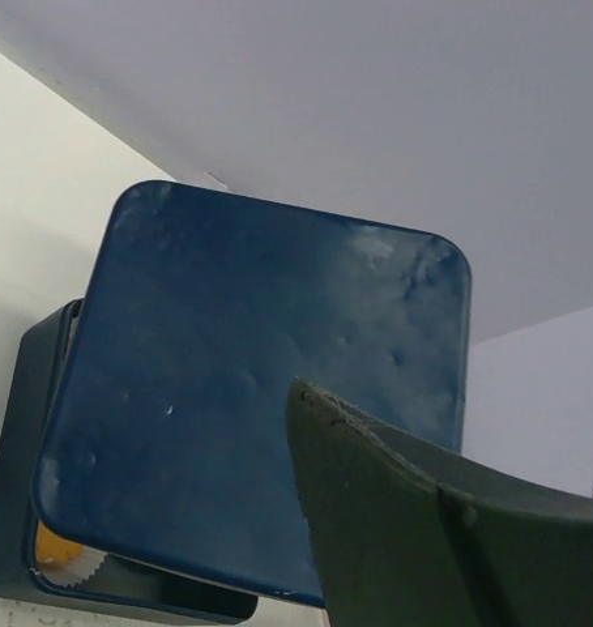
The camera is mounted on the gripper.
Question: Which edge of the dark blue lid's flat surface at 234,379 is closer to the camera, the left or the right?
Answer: left

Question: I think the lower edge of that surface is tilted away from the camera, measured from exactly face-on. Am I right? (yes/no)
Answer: no

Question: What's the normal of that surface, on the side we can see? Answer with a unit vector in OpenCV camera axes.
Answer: [0.24, -0.34, -0.91]

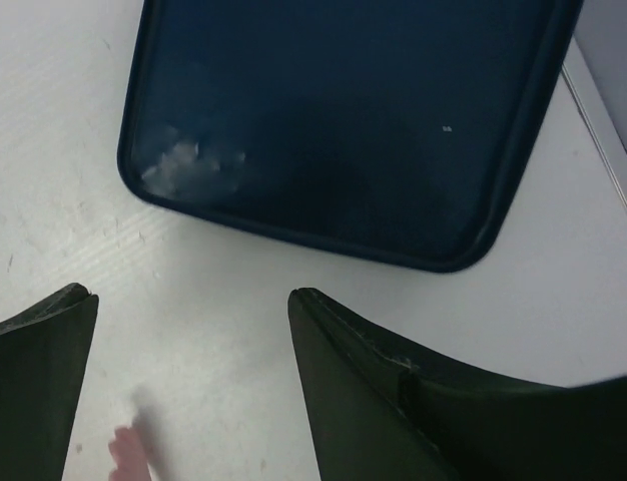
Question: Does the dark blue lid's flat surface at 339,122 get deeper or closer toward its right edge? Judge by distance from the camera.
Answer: deeper

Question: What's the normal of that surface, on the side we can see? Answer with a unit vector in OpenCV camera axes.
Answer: [0.17, 0.15, -0.97]

